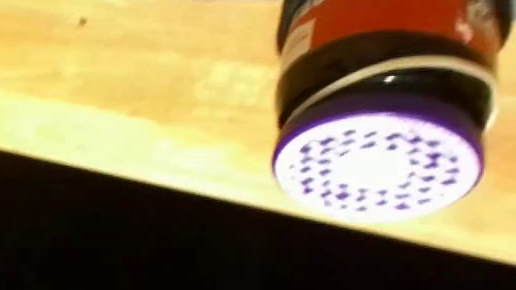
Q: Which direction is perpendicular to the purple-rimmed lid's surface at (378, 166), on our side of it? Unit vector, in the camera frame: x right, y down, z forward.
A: (-0.10, 0.72, -0.68)
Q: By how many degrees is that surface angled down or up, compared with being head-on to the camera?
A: Down by 48 degrees
